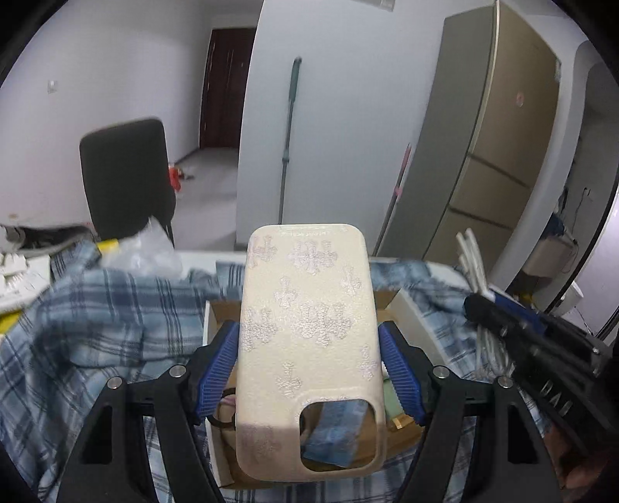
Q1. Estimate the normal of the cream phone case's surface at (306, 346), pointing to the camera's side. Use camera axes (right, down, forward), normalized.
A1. [0.02, -0.57, -0.82]

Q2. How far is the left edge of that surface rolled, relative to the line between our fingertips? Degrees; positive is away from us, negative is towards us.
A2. 0

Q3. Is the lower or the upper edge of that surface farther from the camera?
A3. Upper.

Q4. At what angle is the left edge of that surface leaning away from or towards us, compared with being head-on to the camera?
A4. 1 degree towards.

